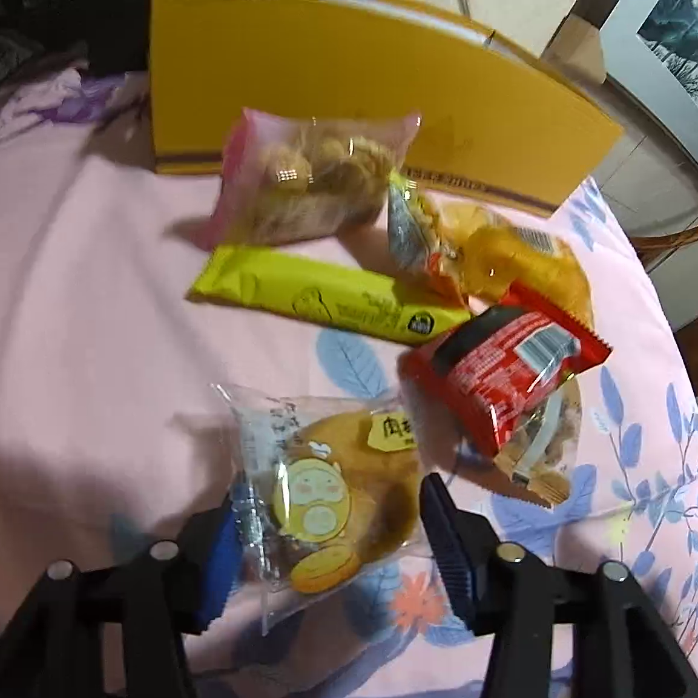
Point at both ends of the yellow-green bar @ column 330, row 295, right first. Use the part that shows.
column 467, row 331 and column 192, row 267
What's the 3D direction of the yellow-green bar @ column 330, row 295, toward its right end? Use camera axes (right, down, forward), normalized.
(0.96, 0.22, 0.15)
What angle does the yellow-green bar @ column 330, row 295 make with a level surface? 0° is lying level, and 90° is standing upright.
2°
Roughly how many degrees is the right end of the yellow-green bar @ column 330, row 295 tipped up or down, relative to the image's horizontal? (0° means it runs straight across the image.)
Down by 13°
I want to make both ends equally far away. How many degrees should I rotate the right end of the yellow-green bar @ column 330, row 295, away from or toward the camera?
Turn it toward the camera by 5°
